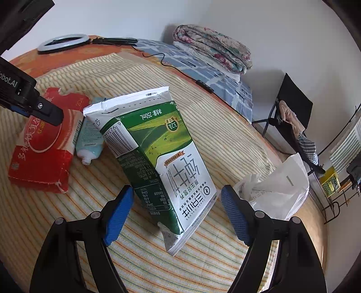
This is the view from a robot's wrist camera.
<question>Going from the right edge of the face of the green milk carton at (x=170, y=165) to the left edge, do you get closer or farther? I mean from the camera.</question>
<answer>closer</answer>
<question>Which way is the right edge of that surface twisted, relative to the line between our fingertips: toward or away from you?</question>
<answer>away</answer>
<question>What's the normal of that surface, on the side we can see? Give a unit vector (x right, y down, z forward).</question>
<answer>(0.69, -0.24, -0.69)</answer>
